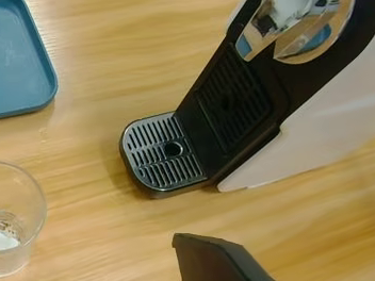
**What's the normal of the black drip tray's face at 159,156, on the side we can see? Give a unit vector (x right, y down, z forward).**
(0.45, -0.55, -0.71)

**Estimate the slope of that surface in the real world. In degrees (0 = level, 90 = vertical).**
2 degrees

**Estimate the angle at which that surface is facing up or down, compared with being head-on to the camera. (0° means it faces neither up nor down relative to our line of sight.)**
35 degrees up

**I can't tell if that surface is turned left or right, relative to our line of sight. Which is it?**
right

